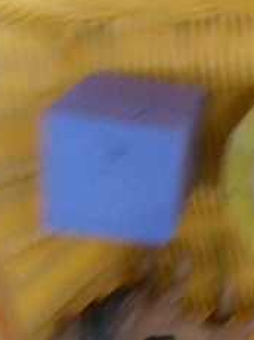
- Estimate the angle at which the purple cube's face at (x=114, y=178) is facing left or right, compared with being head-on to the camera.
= left by 17°
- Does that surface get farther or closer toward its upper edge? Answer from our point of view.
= closer
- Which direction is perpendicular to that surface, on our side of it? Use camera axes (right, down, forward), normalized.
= [-0.25, 0.40, -0.88]
